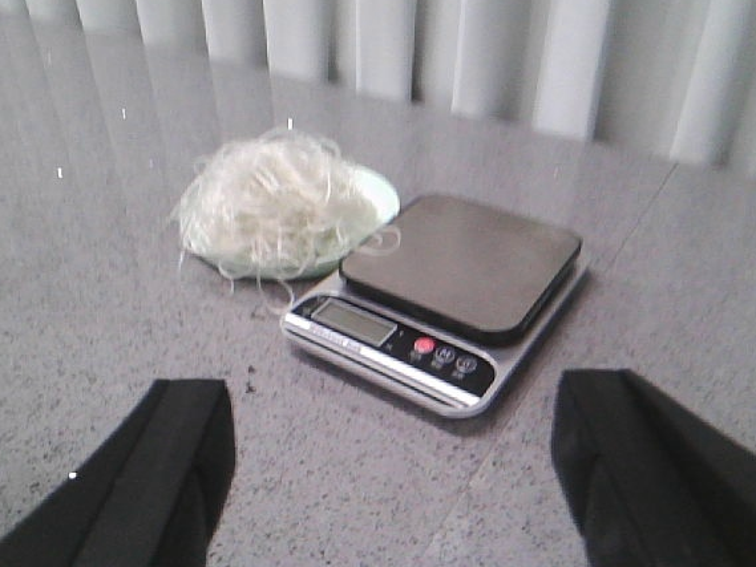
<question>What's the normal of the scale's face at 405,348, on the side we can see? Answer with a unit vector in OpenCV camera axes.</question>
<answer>x=-0.07, y=-0.76, z=-0.65</answer>
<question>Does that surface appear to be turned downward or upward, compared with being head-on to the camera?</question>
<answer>Up</answer>
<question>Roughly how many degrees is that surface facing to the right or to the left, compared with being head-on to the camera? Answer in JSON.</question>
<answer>{"direction": "left", "degrees": 4}</answer>
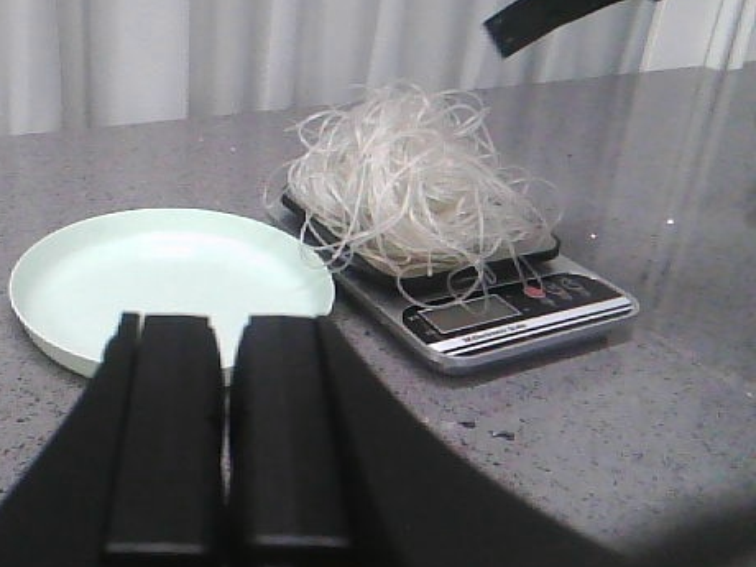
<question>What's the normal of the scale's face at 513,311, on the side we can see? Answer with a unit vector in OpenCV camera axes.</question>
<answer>x=0.18, y=-0.83, z=-0.52</answer>
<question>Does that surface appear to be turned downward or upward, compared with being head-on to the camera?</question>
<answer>Up</answer>
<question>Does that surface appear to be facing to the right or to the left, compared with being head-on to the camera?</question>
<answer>Right</answer>
